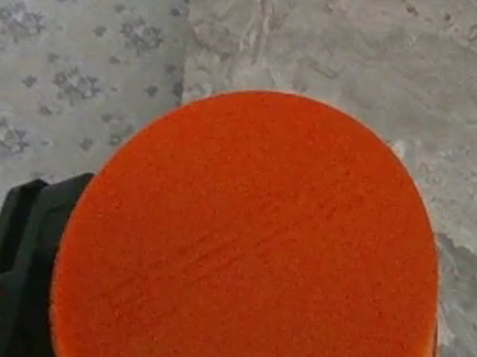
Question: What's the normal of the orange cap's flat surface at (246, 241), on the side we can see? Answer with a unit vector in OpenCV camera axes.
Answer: [-0.10, -0.39, -0.91]

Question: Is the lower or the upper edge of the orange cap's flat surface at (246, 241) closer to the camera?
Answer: lower

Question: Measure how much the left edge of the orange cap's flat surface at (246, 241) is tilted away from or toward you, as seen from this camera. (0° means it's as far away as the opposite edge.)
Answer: 6 degrees away

